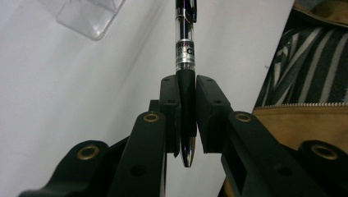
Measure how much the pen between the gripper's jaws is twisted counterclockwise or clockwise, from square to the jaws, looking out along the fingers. 2° CCW
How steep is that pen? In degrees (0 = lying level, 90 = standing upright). 5°
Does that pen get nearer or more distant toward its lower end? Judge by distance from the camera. Nearer
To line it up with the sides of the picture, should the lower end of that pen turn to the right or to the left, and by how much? Turn it 2° left
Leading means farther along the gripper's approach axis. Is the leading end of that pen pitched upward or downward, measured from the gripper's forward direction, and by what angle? 67° up
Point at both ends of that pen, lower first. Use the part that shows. x=189, y=167 and x=183, y=0
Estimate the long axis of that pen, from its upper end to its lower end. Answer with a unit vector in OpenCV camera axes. (0.03, 1.00, -0.09)
